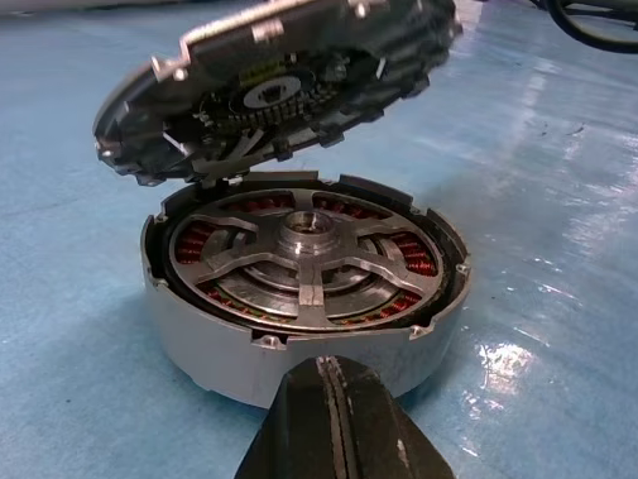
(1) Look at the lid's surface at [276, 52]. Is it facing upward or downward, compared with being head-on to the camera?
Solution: downward
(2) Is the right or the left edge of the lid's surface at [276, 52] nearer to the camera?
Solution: the left edge
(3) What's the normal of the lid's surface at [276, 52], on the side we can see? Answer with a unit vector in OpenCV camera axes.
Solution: [0.30, 0.95, -0.13]
